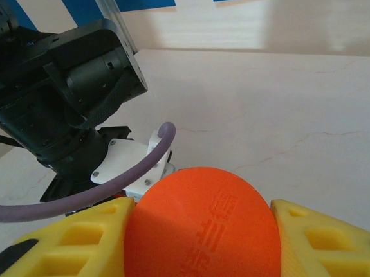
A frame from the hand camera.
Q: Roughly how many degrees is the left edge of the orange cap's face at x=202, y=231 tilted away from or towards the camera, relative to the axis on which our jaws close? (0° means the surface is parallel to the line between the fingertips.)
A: 2° towards.
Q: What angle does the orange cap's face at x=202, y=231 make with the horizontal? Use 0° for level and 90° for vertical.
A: 26°.
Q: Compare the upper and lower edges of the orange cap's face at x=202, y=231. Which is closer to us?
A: Lower.
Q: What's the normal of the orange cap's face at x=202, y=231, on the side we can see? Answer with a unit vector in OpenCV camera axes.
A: x=-0.02, y=-0.47, z=-0.88
